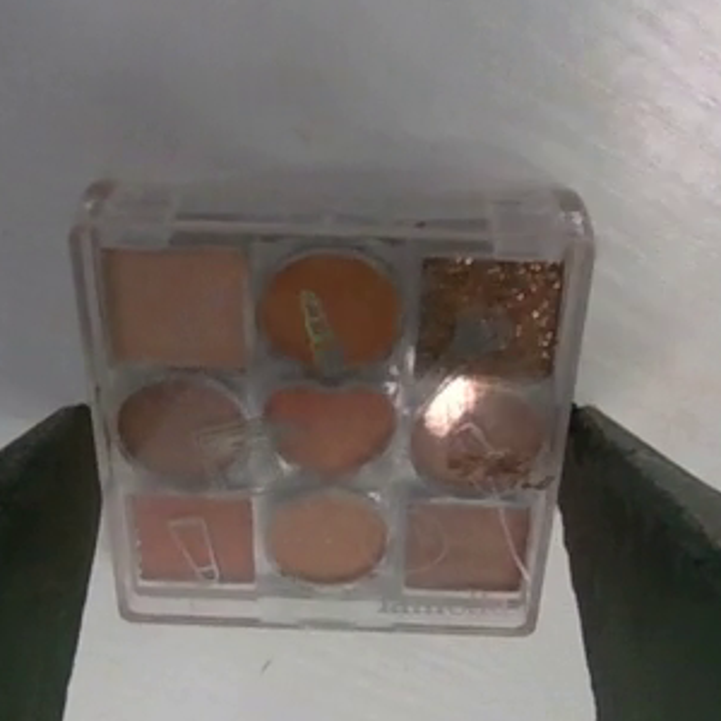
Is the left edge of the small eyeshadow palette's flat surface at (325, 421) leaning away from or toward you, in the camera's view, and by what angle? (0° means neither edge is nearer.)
Away by 4°
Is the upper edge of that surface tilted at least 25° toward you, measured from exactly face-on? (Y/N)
Y
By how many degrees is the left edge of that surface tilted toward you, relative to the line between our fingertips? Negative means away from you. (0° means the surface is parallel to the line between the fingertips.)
-3
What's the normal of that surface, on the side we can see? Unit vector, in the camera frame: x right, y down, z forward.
x=-0.04, y=0.51, z=-0.86
